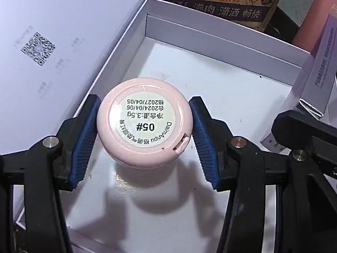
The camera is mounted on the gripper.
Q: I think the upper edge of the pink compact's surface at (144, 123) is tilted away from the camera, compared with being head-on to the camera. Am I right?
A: Yes
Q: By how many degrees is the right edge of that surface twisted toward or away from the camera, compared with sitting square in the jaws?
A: Away from the camera by 1 deg
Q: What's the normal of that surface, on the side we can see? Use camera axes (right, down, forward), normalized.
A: x=0.14, y=-0.28, z=-0.95
